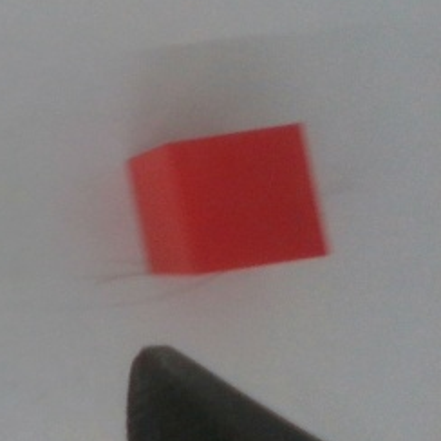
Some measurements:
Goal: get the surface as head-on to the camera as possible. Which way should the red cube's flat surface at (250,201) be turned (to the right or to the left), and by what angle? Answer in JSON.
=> {"turn": "left", "degrees": 14}
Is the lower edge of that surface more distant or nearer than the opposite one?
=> nearer
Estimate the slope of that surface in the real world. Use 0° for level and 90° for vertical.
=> 9°
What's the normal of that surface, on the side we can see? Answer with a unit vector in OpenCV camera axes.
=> (0.22, -0.15, -0.96)
